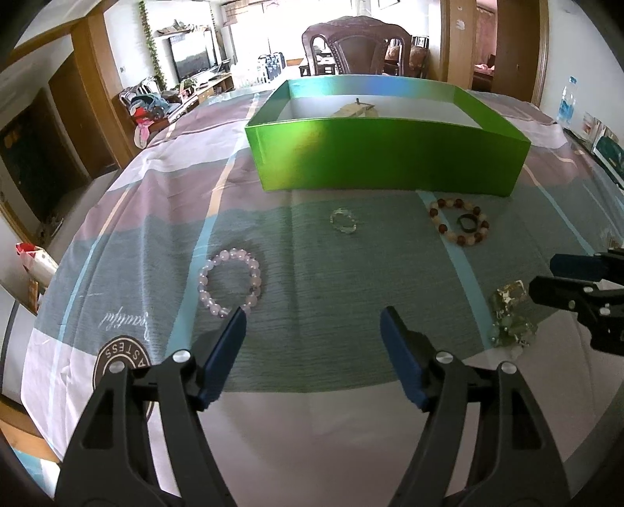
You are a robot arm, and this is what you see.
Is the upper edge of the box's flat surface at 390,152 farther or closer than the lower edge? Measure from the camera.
closer
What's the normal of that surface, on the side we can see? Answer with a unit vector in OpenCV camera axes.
(-0.08, 0.81, -0.59)
